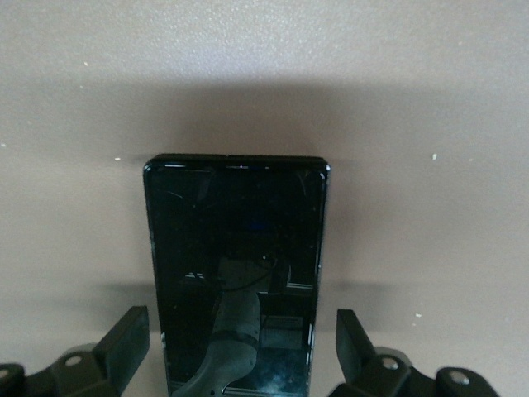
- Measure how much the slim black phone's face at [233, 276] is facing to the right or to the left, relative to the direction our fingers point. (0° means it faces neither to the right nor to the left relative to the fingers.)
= to the left by 2 degrees
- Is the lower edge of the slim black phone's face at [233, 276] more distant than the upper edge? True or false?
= true
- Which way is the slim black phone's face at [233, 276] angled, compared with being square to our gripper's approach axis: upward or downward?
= downward
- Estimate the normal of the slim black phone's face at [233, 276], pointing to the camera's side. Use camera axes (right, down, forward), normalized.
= x=-0.02, y=0.32, z=-0.95
